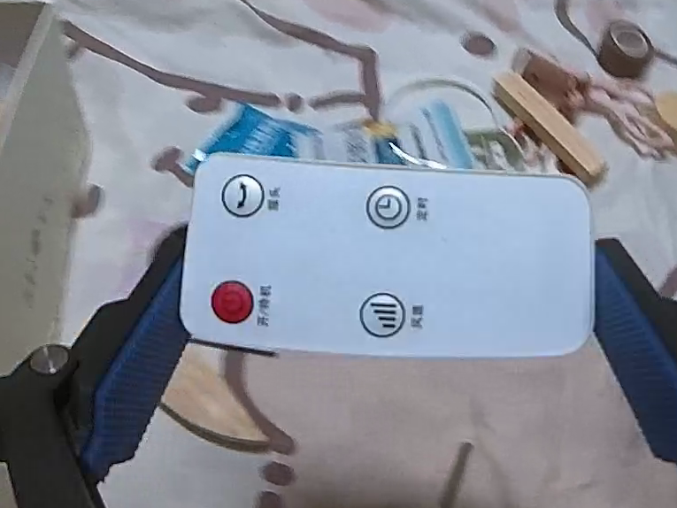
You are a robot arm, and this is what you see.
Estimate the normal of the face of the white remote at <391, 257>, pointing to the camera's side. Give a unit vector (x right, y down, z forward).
x=-0.05, y=-0.09, z=-0.99

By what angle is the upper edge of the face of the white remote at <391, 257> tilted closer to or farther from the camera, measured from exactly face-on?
Farther by 5°

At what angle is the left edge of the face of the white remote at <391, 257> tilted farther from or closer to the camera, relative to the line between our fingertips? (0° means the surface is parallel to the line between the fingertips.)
Closer by 1°

